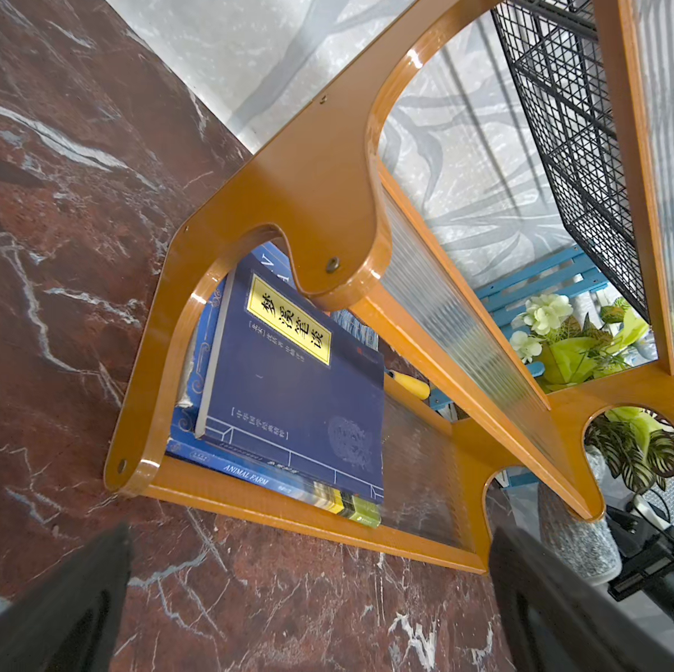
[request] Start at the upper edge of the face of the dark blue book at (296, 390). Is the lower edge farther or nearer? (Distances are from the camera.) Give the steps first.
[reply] Normal (right, down, forward): x=0.80, y=-0.31, z=-0.52
Result: nearer
